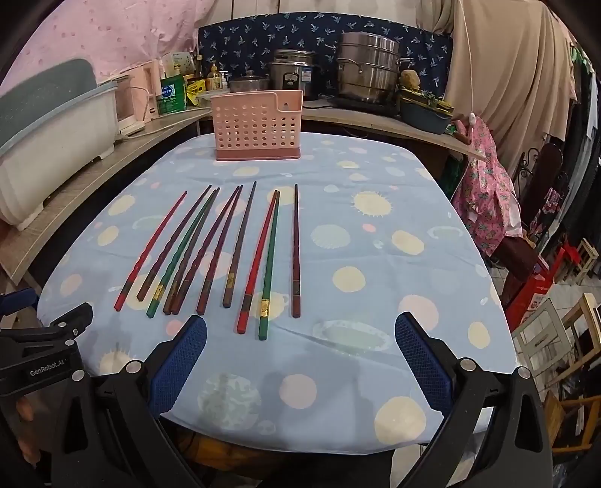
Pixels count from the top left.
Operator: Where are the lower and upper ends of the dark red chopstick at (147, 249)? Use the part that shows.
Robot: (116, 310) and (186, 191)
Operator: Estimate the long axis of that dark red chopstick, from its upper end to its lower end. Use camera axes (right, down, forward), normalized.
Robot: (-0.04, 0.69, -0.72)
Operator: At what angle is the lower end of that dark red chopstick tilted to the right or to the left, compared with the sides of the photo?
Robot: To the left by 31°.
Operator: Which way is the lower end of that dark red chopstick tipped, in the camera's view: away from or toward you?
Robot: Toward me.
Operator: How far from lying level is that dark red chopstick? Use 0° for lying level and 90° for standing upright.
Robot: 0°.
